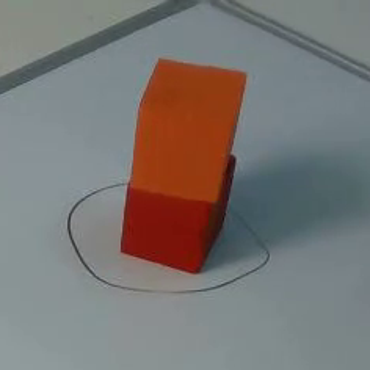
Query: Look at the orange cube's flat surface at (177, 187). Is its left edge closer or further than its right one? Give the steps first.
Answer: Normal (right, down, forward): (-0.24, 0.54, -0.81)
Result: Further
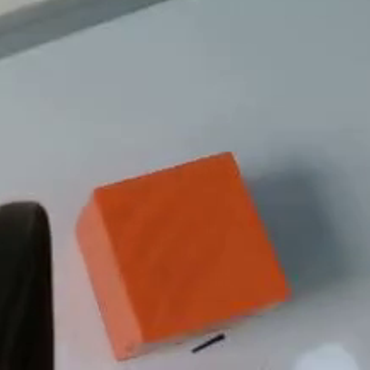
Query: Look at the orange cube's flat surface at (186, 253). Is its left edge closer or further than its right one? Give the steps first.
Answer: Normal (right, down, forward): (0.20, -0.30, -0.93)
Result: Closer
